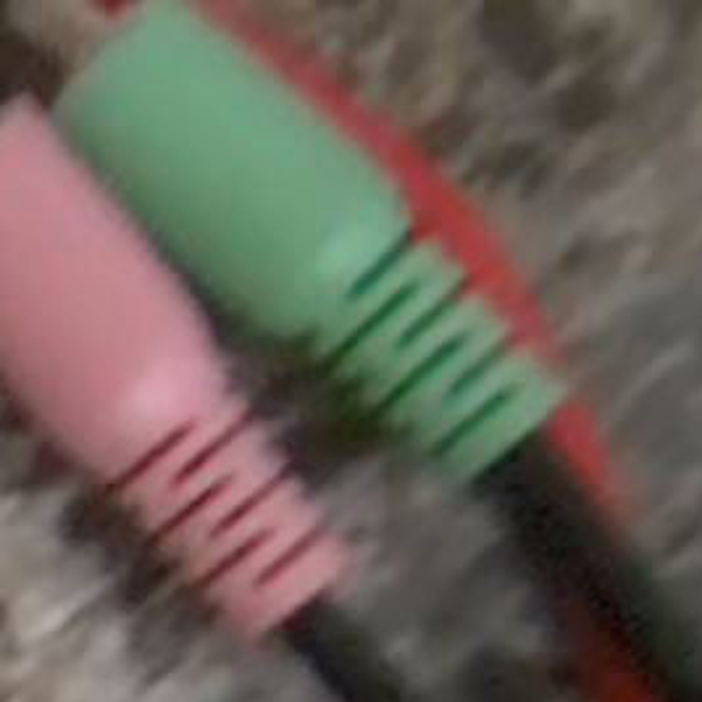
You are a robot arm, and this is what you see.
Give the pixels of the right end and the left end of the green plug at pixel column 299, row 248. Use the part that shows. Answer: column 523, row 442 and column 83, row 62
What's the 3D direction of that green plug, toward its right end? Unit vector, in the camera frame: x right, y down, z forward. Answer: [0.71, 0.70, 0.07]
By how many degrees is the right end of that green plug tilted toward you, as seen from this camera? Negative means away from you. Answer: -2
